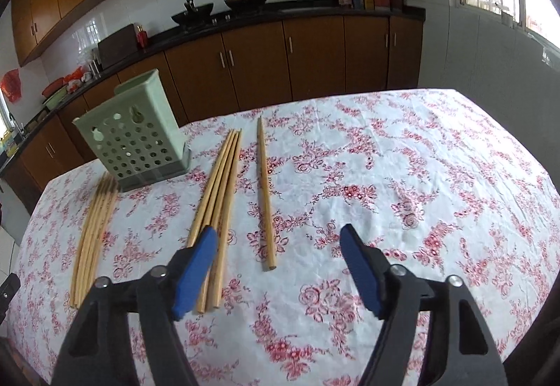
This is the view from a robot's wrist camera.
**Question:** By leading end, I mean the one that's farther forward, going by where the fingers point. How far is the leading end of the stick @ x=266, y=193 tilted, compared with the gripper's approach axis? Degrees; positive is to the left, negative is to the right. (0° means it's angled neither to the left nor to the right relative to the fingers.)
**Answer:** 7

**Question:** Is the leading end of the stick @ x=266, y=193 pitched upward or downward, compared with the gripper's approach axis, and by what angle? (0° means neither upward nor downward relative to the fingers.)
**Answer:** Up by 28°.

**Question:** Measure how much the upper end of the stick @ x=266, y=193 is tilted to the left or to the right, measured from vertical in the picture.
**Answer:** Left by 5°.

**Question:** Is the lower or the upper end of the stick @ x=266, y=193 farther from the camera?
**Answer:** Upper.

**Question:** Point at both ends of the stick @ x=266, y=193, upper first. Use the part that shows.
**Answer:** x=259, y=117 and x=273, y=269

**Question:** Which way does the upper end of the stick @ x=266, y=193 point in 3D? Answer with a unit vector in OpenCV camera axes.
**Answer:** (-0.11, -0.74, 0.67)

